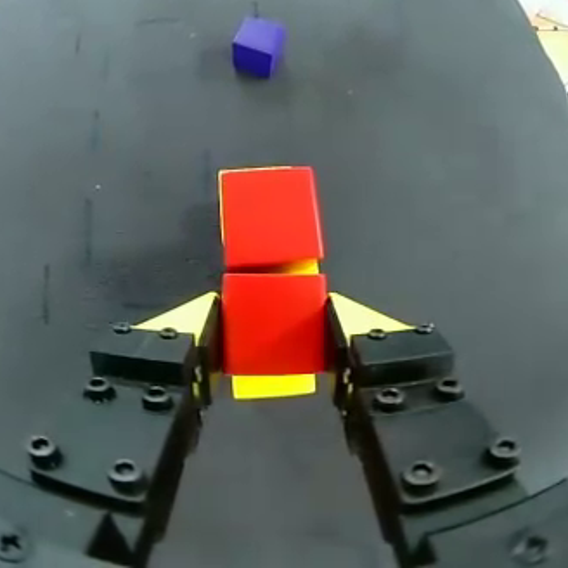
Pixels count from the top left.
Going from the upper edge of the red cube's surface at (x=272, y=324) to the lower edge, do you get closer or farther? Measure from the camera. farther
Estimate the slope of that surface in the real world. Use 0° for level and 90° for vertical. 9°
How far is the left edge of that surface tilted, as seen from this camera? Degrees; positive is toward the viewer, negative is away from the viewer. 4
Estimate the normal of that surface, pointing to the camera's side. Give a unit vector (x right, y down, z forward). [0.10, 0.09, -0.99]
